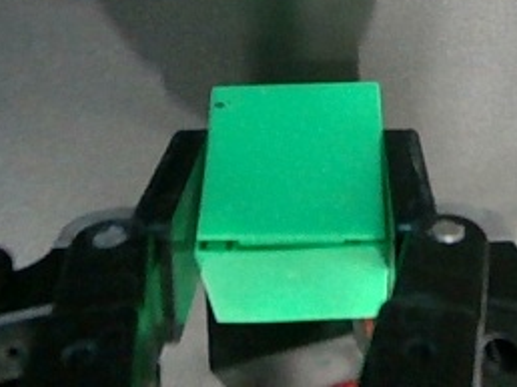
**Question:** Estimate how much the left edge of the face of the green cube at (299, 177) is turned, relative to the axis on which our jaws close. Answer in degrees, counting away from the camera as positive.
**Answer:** -1

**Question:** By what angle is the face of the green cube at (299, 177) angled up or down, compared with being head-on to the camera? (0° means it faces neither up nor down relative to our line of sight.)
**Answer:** 32 deg up

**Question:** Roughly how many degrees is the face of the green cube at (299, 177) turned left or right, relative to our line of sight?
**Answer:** 2 deg left

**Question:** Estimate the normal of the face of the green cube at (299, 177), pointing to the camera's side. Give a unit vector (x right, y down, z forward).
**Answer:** x=-0.07, y=-0.52, z=-0.85

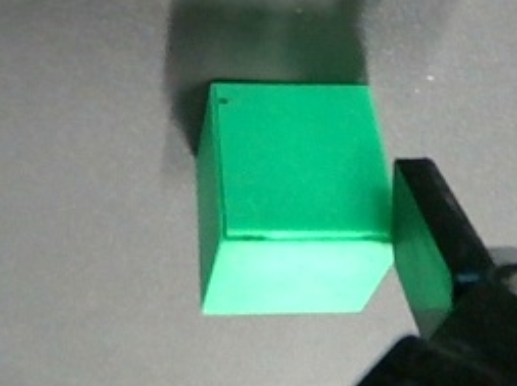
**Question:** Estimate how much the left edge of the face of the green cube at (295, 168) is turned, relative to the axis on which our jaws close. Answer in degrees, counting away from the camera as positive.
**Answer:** -7

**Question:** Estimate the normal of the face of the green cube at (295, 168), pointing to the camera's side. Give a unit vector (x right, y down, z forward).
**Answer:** x=0.15, y=-0.45, z=-0.88

